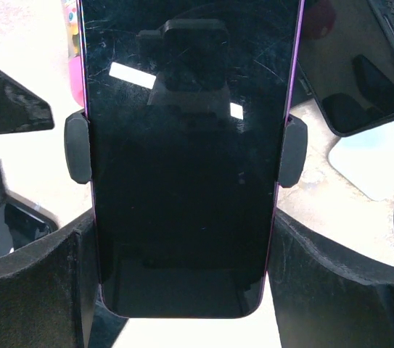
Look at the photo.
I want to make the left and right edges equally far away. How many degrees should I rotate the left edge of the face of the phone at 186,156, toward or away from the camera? turn it away from the camera by 1°
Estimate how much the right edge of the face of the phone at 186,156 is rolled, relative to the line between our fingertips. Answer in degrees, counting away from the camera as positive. 1
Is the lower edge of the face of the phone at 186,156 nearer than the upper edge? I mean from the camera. no
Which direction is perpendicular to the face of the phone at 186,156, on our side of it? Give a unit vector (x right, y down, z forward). [0.05, 0.34, -0.94]
